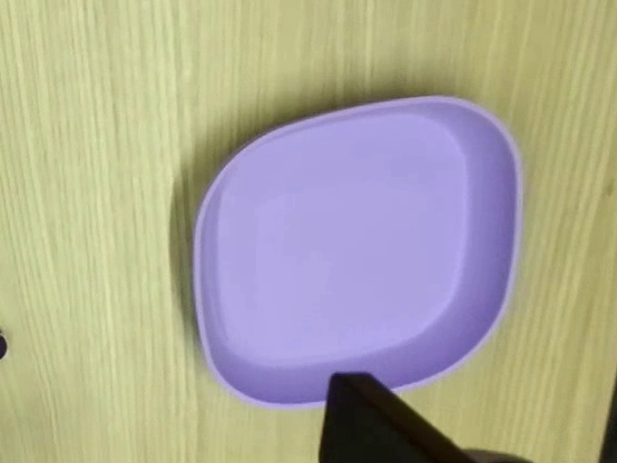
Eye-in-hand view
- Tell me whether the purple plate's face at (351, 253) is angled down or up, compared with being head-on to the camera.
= Down.
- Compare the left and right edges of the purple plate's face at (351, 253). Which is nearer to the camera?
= The left edge.
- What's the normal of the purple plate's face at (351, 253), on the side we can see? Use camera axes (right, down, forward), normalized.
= [0.39, 0.32, -0.86]
